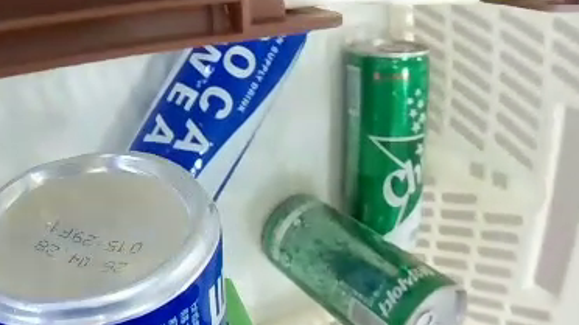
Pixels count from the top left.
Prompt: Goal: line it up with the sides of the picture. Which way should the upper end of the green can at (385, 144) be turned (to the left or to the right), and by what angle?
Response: 0 deg

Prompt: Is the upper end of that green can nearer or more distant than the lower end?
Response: nearer

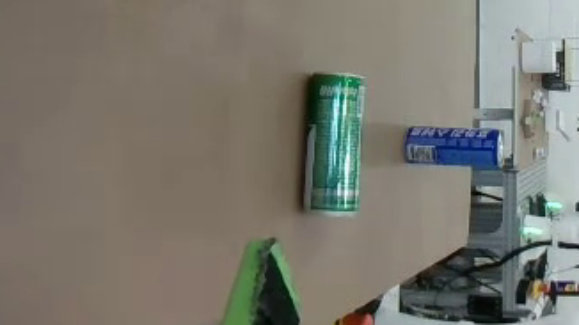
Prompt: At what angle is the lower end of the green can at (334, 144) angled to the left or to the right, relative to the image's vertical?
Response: 2 deg left

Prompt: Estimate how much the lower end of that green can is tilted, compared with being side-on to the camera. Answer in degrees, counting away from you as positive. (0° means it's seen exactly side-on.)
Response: 2

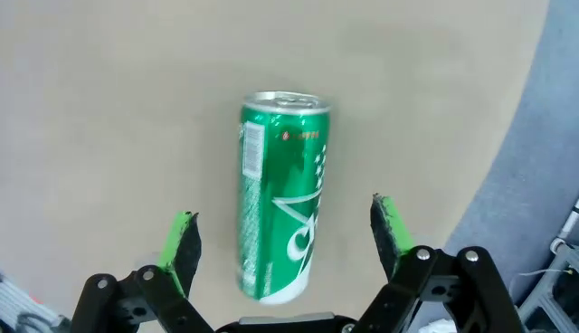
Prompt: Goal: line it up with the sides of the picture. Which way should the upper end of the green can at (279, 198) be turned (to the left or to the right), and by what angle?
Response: turn it 3 deg left

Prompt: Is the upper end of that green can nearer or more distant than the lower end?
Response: nearer

